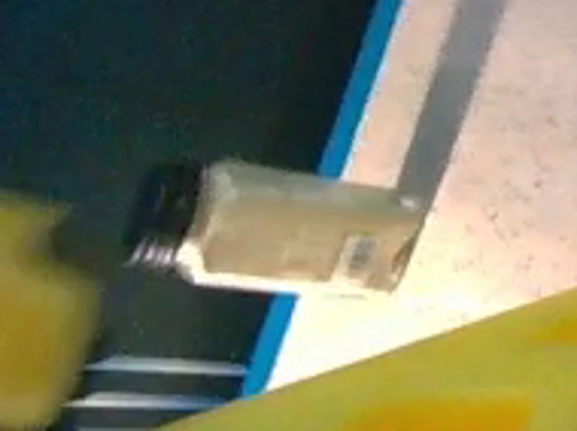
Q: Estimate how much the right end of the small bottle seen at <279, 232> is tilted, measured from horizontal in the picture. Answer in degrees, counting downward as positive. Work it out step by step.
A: Ends: right <413, 252>; left <132, 211>
Result: 8
